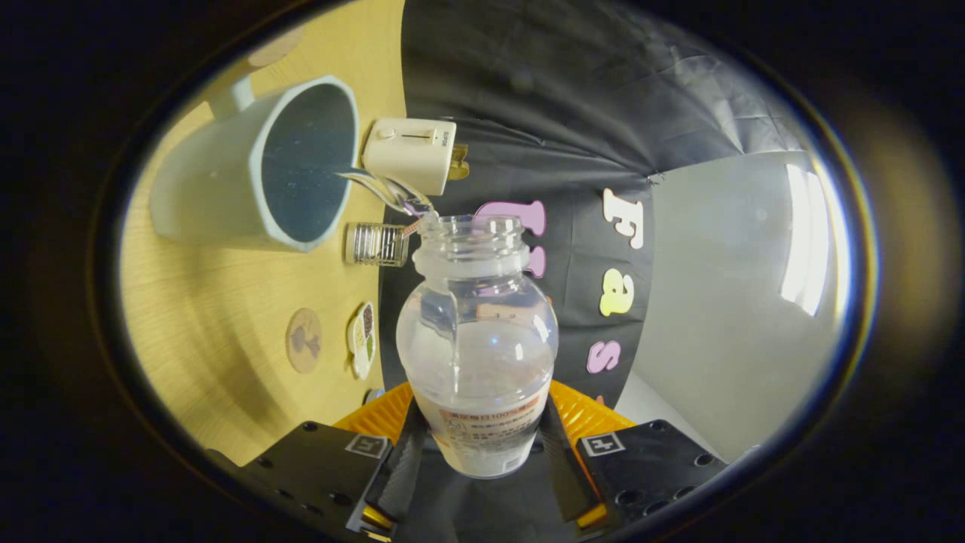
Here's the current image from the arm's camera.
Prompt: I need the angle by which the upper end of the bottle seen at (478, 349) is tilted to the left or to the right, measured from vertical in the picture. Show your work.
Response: Ends: upper (470, 215); lower (490, 478)
Result: to the left by 4°

